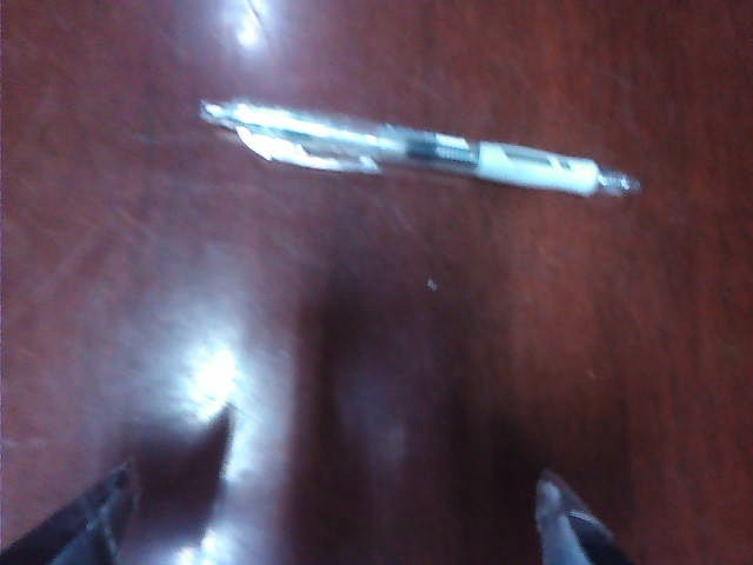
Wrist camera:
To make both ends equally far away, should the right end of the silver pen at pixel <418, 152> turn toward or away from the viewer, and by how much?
Turn it toward the viewer by 6°.
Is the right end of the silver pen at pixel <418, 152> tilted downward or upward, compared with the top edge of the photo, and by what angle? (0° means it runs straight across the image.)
Down by 8°.
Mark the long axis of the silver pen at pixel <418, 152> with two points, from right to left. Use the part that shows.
<641, 182> and <199, 121>
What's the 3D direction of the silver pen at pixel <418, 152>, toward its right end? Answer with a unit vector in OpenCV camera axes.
x=0.99, y=0.12, z=0.04
